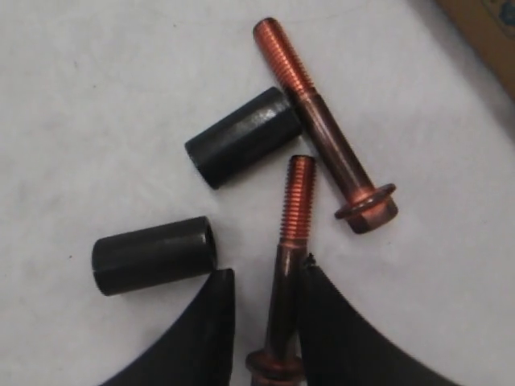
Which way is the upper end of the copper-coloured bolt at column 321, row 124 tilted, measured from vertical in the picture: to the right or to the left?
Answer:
left
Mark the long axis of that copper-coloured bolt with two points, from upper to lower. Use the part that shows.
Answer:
column 262, row 20 and column 379, row 226
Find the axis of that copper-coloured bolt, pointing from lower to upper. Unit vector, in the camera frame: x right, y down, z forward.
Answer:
(-0.48, -0.88, 0.06)
